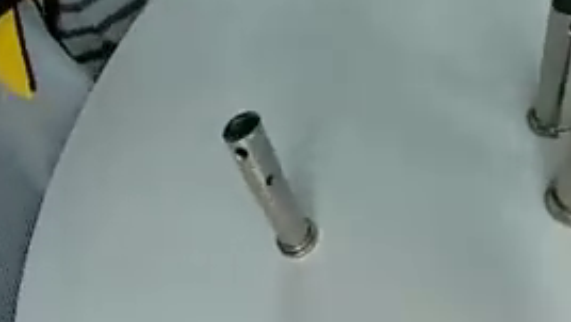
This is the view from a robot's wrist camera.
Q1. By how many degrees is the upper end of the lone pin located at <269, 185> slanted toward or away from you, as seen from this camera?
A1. 46 deg toward.

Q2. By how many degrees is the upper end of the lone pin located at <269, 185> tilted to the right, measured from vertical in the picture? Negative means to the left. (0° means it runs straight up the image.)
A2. -27

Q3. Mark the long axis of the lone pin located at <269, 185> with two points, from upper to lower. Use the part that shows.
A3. <236, 115> and <306, 253>

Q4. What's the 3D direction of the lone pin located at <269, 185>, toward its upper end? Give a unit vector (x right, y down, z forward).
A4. (-0.31, -0.66, -0.68)

